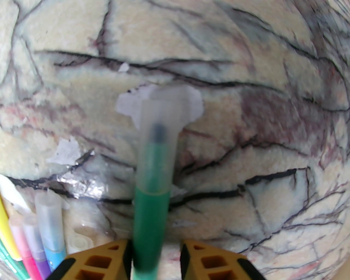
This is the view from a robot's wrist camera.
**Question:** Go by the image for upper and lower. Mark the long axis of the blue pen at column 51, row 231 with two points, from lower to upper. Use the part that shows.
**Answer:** column 58, row 271 and column 47, row 191

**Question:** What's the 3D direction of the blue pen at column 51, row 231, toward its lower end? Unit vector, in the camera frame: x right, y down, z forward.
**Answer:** x=-0.19, y=0.98, z=0.08

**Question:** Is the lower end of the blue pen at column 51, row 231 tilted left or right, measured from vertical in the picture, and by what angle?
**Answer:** right by 8°

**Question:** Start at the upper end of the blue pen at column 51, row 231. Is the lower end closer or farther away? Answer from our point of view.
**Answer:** farther away

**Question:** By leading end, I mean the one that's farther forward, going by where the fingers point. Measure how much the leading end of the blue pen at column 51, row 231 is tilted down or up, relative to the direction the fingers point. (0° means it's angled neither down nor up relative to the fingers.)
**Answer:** up by 69°

